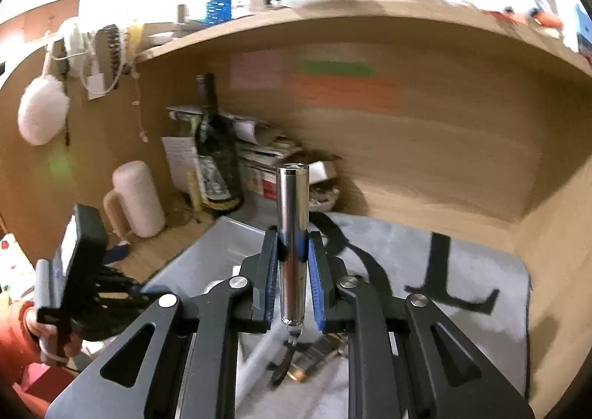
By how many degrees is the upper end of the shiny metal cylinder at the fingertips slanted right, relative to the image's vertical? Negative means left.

1

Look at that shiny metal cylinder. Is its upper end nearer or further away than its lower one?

Nearer

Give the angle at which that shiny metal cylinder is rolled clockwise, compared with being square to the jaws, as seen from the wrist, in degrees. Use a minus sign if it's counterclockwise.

0

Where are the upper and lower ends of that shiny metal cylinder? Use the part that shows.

<294, 163> and <292, 325>

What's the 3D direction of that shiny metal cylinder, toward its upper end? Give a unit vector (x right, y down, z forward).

x=0.01, y=-0.96, z=-0.28

